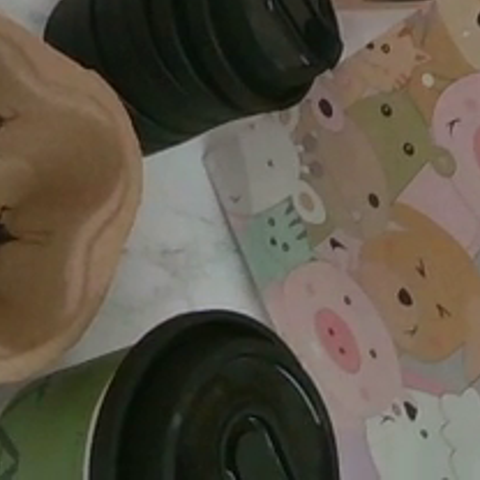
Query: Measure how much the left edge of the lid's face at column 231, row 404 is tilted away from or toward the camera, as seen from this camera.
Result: 40° toward
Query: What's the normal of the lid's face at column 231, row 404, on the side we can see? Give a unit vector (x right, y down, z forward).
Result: x=0.64, y=-0.22, z=-0.73
